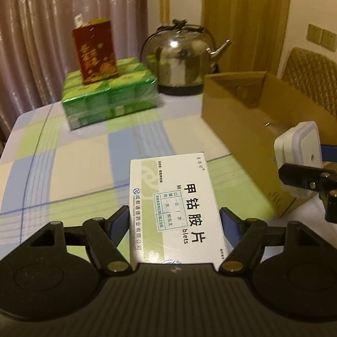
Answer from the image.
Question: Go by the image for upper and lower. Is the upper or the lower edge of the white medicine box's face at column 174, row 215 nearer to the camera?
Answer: Lower

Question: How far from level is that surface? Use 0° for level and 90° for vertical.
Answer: 5 degrees

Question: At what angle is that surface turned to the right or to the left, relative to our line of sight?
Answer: 2 degrees left

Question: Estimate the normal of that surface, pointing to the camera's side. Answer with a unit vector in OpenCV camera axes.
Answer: [-0.05, -0.59, -0.80]

